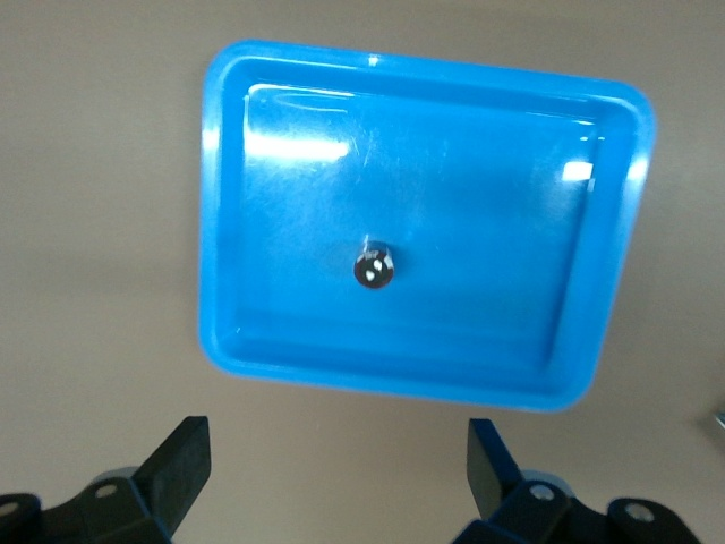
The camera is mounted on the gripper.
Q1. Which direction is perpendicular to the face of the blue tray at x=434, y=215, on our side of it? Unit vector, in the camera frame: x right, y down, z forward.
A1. x=-0.03, y=0.23, z=-0.97

